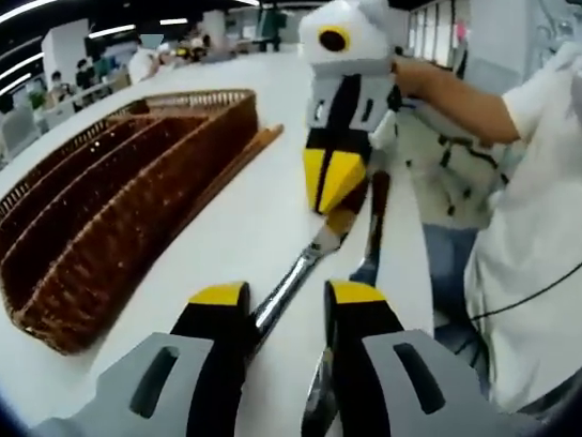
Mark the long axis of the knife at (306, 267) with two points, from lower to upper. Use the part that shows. (236, 346) and (367, 181)
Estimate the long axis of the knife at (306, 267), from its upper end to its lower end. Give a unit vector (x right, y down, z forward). (-0.57, 0.58, -0.58)
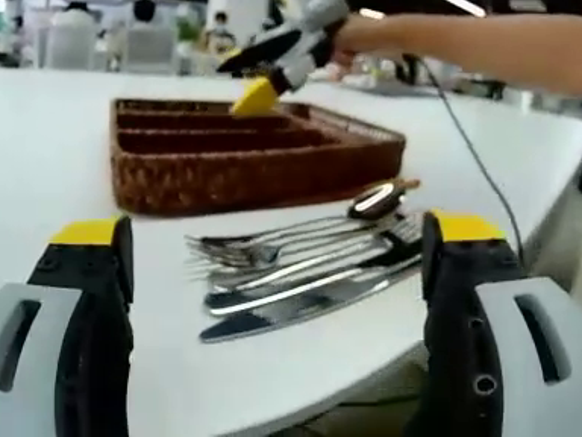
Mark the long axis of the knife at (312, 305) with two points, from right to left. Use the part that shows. (420, 259) and (198, 332)
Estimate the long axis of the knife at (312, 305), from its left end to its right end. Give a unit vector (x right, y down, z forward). (0.86, -0.15, 0.48)
